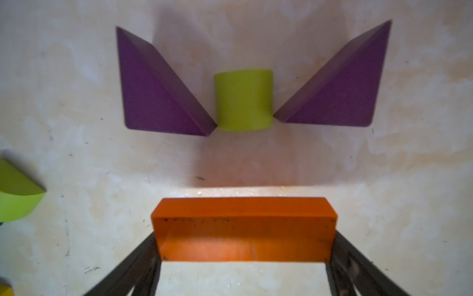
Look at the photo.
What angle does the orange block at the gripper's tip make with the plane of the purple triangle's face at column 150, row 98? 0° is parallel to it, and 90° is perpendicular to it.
0 degrees.
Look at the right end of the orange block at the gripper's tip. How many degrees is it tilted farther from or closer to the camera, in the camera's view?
0 degrees.
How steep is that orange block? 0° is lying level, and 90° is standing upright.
1 degree.
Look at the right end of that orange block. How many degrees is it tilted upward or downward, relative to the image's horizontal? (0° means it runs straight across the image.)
1 degree down.
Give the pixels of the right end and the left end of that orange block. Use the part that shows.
column 341, row 233 and column 148, row 230
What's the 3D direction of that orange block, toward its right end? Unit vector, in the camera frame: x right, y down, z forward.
(1.00, 0.00, -0.03)
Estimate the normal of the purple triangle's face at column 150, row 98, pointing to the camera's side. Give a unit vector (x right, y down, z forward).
(-0.02, 0.26, -0.96)
